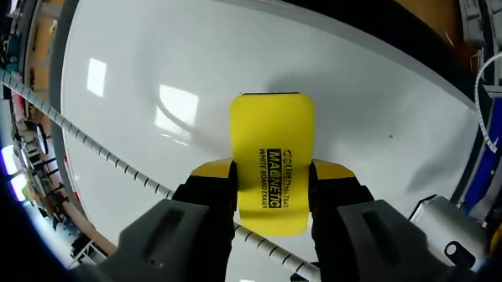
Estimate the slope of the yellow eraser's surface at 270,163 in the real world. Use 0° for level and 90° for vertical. 8 degrees
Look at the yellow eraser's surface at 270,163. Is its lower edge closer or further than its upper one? further
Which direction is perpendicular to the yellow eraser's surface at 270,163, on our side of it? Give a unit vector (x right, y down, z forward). (-0.13, 0.21, -0.97)
